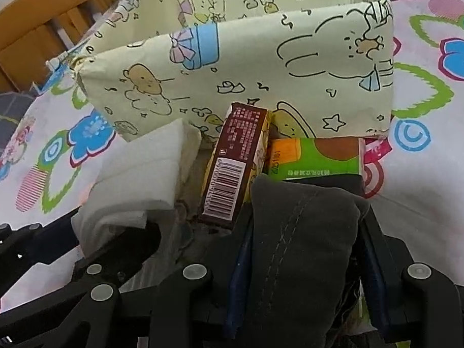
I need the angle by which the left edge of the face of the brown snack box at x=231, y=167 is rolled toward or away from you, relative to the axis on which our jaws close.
8° toward
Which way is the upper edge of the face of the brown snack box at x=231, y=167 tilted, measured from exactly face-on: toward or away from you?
away
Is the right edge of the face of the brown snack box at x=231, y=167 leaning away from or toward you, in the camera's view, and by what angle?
3° toward
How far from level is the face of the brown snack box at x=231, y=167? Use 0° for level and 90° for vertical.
18°
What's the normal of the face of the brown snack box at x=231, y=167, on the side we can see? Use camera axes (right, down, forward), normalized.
[-0.05, -0.48, -0.87]
